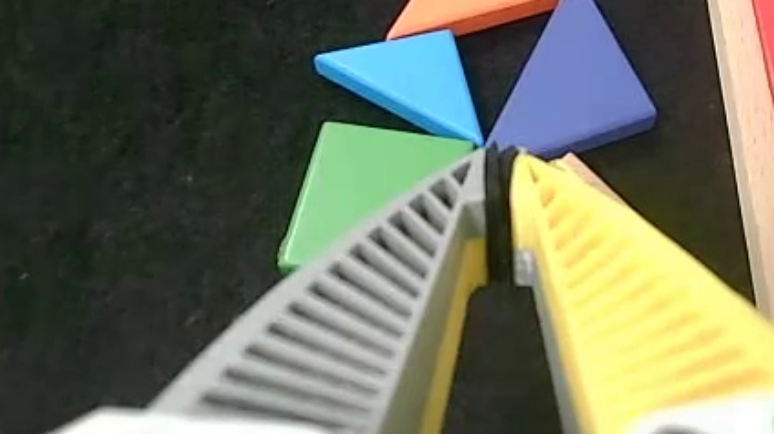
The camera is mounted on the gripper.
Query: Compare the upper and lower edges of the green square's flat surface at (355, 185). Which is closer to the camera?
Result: Lower.
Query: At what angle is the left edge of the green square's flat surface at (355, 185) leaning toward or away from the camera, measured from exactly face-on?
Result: 7 degrees away.
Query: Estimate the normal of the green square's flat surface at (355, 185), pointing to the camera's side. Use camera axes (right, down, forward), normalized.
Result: [-0.08, -0.40, -0.91]
